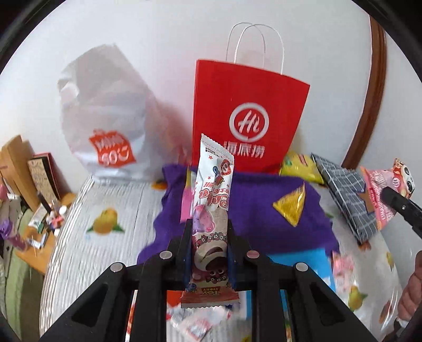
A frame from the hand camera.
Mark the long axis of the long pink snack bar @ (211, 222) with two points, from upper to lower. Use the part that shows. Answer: (214, 134) and (207, 309)
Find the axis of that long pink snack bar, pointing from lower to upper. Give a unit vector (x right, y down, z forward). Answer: (0.03, -0.93, 0.37)
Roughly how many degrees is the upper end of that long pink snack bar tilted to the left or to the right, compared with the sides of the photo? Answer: right by 2 degrees
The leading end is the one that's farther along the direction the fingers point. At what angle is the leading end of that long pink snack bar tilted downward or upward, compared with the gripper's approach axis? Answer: up by 57 degrees
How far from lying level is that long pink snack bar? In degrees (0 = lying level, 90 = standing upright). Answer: 31 degrees
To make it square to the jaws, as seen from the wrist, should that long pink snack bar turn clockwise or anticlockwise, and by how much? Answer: turn it anticlockwise by 3 degrees
